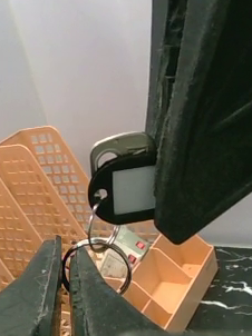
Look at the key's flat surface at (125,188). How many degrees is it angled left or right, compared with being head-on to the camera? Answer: right by 12°
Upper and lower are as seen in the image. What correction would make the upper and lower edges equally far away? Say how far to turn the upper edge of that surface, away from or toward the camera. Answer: turn it away from the camera by 26°
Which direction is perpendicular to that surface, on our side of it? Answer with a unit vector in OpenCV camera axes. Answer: x=0.19, y=0.38, z=-0.90
